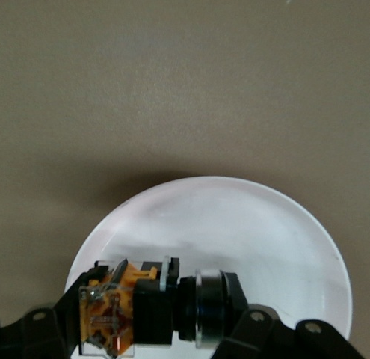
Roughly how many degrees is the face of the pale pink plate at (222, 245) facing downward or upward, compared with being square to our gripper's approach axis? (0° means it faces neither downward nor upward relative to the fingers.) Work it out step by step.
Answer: Normal (right, down, forward): (0.02, 0.17, -0.99)
Fingers: (-0.03, -0.11, 0.99)
Result: 3° down.
